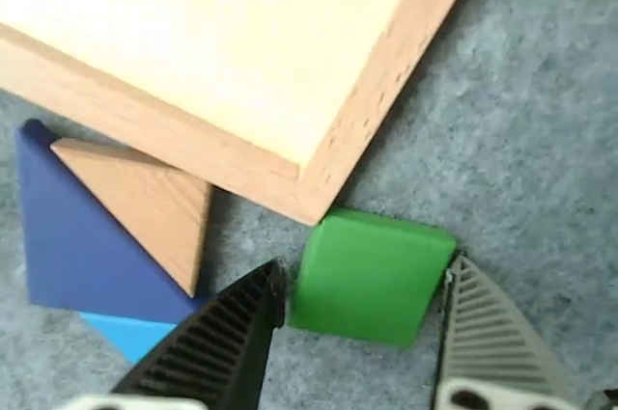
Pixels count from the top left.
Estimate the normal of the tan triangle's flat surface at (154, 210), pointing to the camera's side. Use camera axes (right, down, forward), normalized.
x=0.03, y=0.41, z=-0.91
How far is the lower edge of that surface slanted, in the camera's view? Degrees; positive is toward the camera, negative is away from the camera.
-26
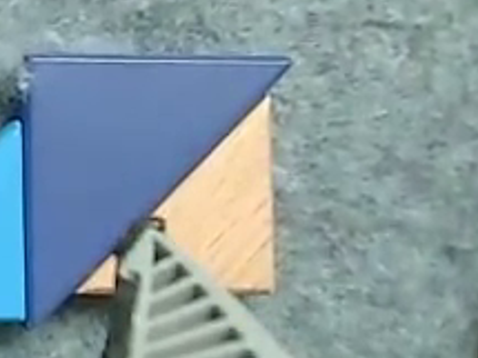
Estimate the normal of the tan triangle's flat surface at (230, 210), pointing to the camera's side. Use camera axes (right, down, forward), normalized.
x=0.43, y=-0.03, z=-0.90
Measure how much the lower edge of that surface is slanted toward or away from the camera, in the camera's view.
0 degrees
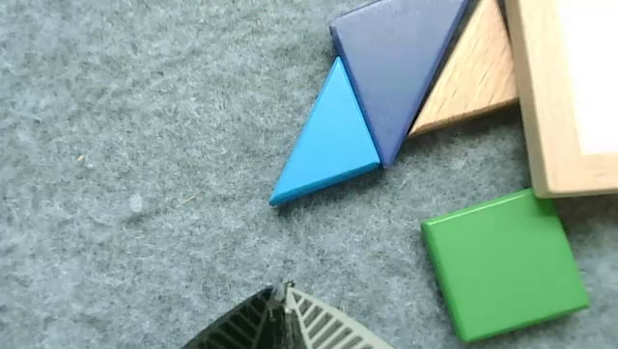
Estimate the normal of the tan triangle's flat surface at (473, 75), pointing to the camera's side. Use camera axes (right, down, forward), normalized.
x=-0.07, y=-0.17, z=-0.98
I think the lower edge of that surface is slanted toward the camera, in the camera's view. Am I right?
Yep
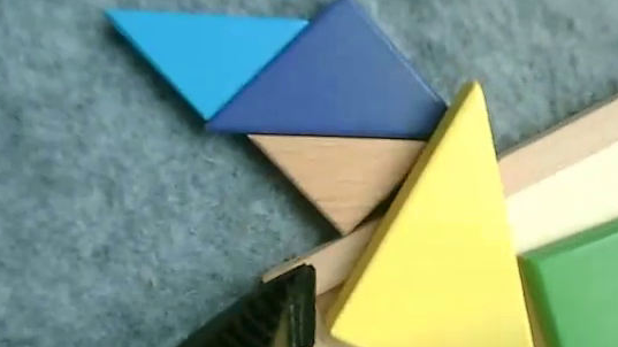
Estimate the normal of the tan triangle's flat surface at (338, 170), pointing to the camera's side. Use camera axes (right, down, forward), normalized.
x=0.03, y=0.06, z=-1.00
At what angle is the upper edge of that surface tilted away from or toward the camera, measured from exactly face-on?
Toward by 3 degrees
